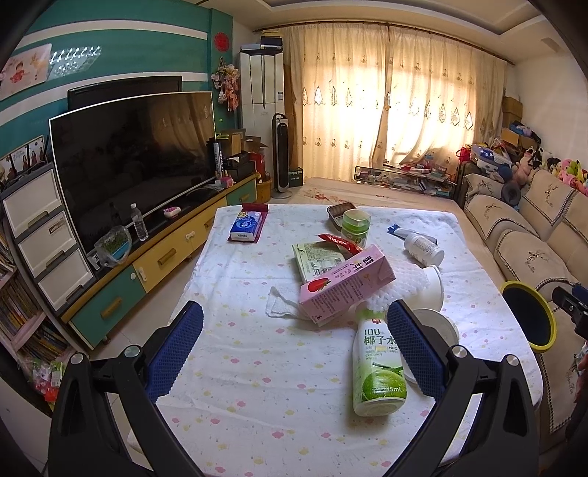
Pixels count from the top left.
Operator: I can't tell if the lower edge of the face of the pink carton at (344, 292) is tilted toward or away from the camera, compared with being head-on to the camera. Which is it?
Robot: away
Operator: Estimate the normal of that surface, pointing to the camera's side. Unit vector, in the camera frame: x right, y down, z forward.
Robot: x=-0.04, y=0.25, z=-0.97
